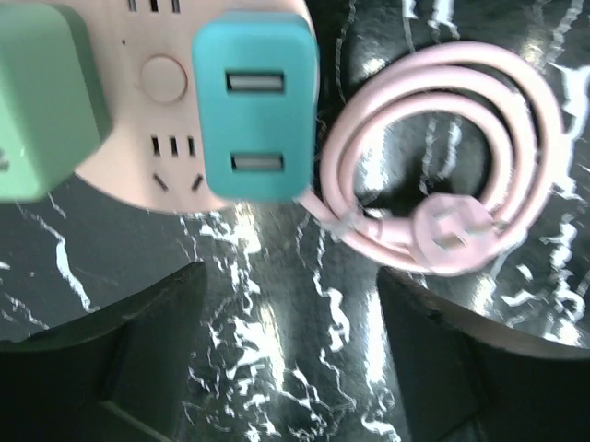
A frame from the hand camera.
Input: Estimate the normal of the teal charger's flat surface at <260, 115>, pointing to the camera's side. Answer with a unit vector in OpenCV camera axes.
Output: (0.01, 0.53, -0.85)
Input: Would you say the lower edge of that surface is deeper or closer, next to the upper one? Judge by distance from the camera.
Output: deeper
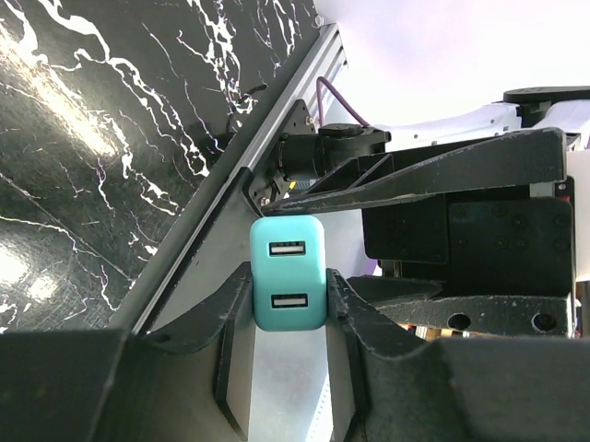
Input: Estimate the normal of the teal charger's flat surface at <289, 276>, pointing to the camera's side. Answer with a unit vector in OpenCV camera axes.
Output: (-0.03, -0.03, -1.00)
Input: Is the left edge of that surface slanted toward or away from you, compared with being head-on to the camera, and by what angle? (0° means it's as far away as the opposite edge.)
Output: 3 degrees away from me
